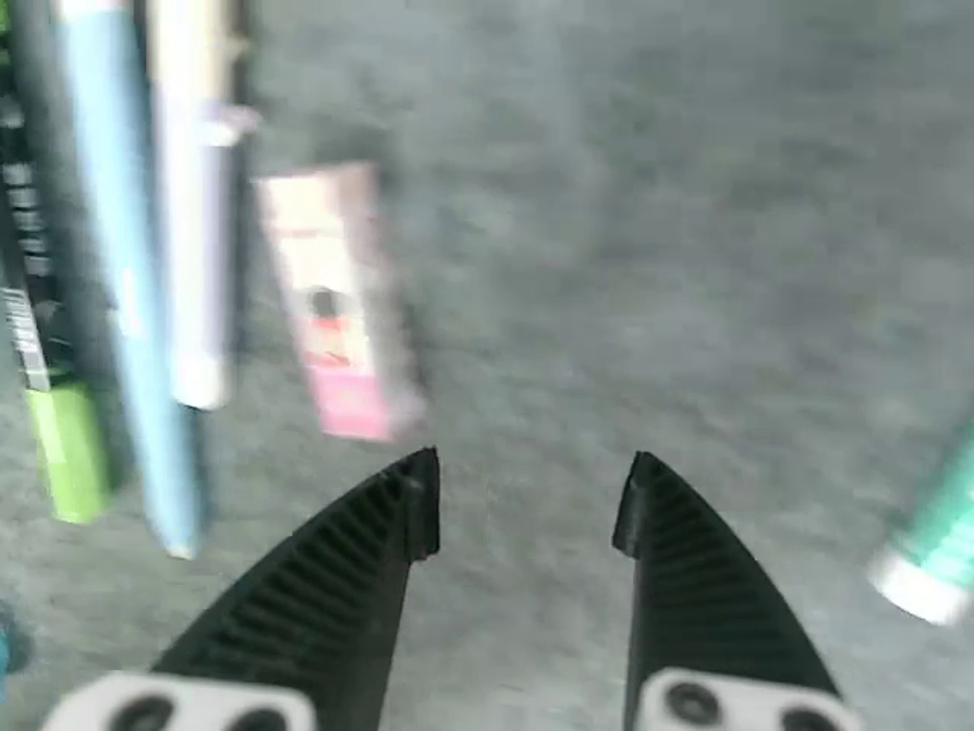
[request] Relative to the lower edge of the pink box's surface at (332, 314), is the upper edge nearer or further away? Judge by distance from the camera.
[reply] Nearer.
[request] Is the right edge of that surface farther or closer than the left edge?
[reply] Closer.
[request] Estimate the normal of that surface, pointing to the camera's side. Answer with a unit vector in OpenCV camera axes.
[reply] [-0.21, 0.44, -0.87]
